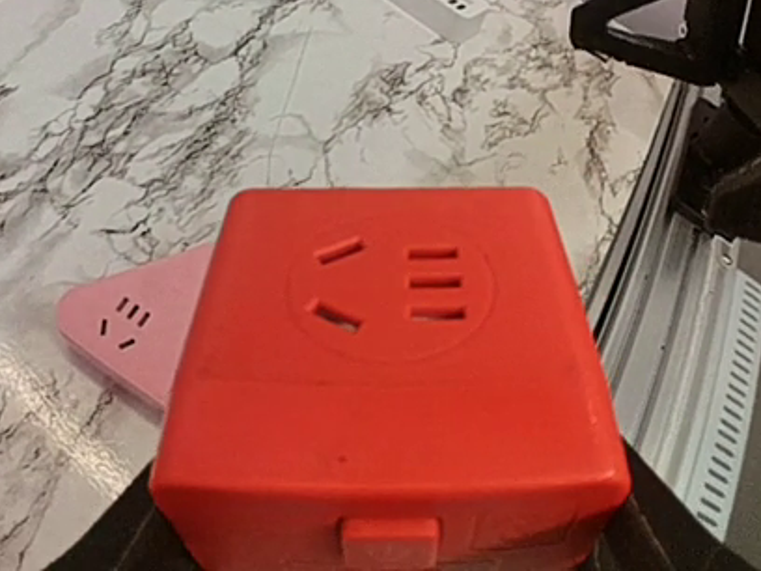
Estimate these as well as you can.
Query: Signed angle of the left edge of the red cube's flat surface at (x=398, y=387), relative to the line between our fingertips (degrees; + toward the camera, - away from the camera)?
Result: 1
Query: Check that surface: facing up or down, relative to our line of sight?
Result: Up
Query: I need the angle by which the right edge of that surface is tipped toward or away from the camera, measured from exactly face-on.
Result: Away by 1°
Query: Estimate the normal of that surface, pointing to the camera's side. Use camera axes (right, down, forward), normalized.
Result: x=-0.01, y=-0.71, z=-0.71
